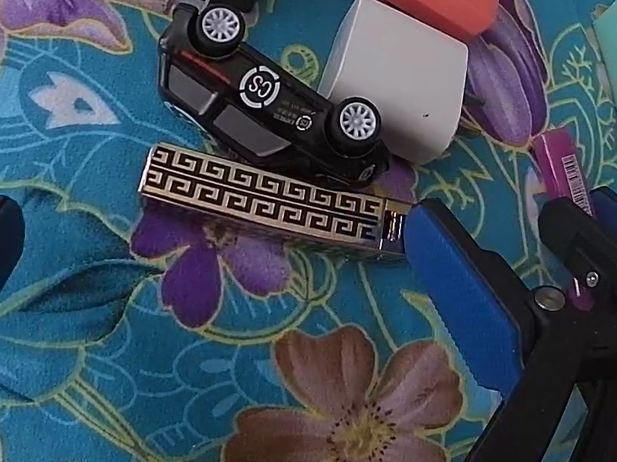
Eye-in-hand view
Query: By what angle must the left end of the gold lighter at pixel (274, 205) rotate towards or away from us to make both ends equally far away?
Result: Turn it away from us by 10°.
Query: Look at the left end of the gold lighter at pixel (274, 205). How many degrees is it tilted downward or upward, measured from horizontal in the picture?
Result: Up by 15°.
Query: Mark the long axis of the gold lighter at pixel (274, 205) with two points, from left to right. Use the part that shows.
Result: (143, 166) and (407, 237)
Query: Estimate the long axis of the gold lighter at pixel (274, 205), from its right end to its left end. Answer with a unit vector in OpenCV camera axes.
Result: (-0.94, -0.25, -0.25)
